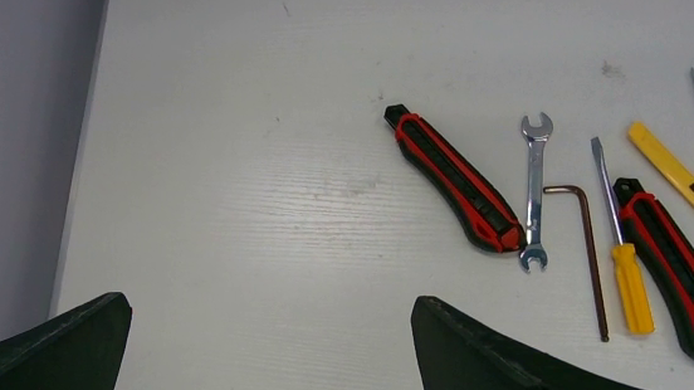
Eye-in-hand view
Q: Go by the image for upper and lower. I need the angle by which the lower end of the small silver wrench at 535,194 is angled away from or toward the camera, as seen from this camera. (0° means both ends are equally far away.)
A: 19° toward.
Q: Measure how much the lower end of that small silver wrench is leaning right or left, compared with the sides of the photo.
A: 2° left.
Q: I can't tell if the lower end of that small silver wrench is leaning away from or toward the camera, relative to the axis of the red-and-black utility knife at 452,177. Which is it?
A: Toward.
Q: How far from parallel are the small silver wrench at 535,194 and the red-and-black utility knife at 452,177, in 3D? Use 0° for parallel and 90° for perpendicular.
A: 41°.
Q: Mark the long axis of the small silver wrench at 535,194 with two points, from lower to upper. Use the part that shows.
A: 532,272 and 537,112
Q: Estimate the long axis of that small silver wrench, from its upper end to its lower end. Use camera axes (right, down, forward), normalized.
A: x=-0.10, y=0.95, z=-0.31
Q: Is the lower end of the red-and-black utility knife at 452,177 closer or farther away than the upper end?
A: Closer.
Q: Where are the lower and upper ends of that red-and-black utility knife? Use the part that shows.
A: 515,253 and 390,105
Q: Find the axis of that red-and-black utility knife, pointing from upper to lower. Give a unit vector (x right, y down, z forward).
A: x=0.58, y=0.76, z=-0.31
